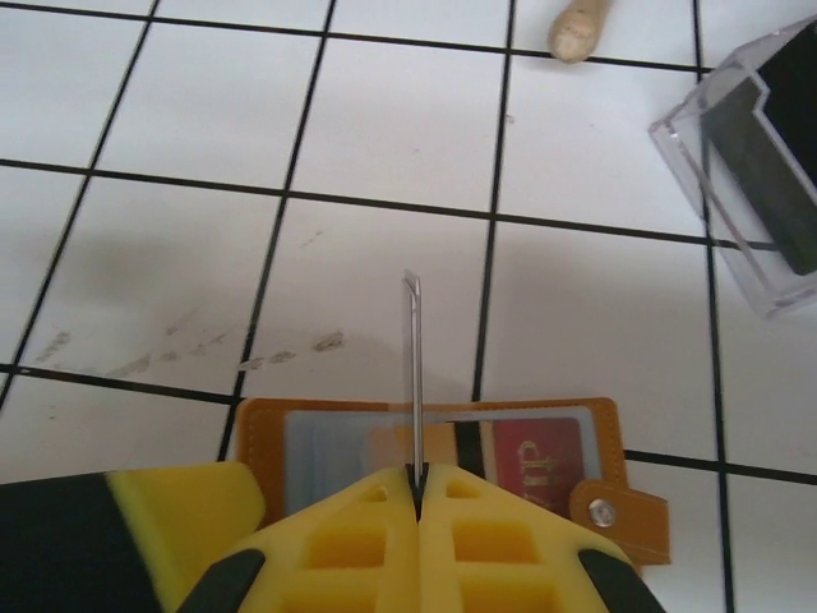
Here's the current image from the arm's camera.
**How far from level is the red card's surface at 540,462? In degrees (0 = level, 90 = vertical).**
6 degrees

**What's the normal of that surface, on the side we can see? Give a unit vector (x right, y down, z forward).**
(0.06, -0.39, -0.92)

